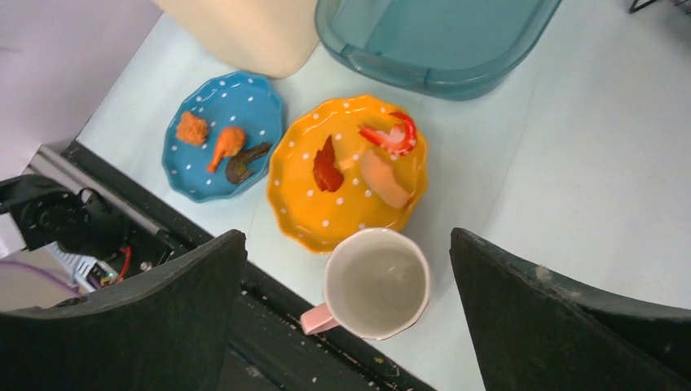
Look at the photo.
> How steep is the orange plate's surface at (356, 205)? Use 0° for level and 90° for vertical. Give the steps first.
Normal (right, down, forward): [-0.34, -0.29, -0.89]
Up: [-0.33, -0.30, -0.90]
Result: 1 degree
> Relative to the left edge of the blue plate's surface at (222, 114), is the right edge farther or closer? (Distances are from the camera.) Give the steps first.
Normal (right, down, forward): [-0.32, -0.31, -0.90]
Result: Closer
